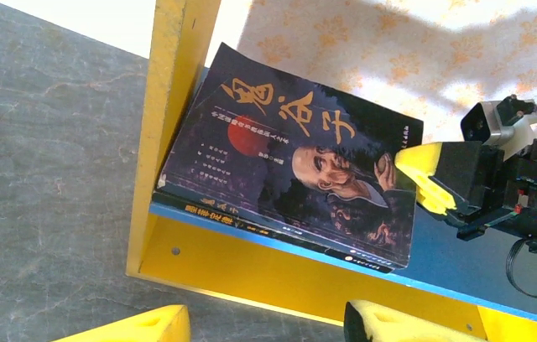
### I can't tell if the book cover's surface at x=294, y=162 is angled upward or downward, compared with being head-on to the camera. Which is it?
Up

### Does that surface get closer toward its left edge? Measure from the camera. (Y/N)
Y

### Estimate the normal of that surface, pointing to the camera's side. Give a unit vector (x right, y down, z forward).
(0.35, -0.43, -0.83)

